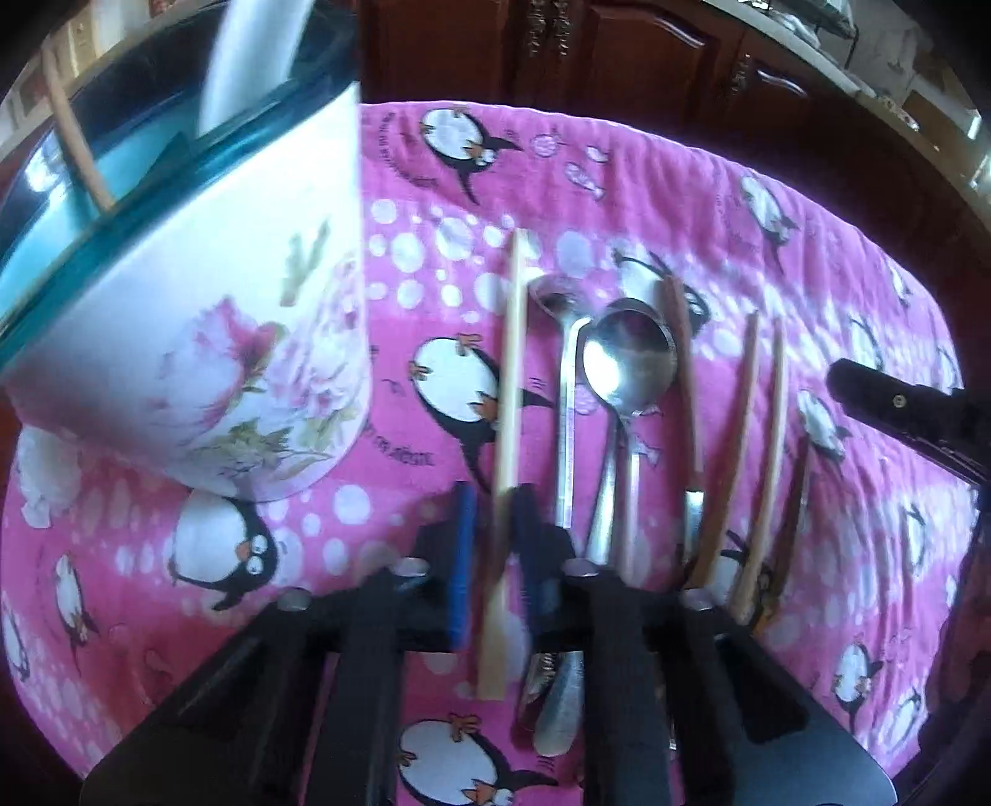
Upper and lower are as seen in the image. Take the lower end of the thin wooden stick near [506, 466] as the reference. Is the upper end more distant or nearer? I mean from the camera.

More distant.

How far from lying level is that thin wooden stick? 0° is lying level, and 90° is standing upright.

1 deg.

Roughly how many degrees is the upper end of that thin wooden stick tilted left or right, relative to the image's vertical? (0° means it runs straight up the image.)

4 deg right.

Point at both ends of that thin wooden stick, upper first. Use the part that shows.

[520, 229] and [486, 700]

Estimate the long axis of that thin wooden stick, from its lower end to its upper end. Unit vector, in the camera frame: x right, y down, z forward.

x=0.08, y=-0.89, z=0.46

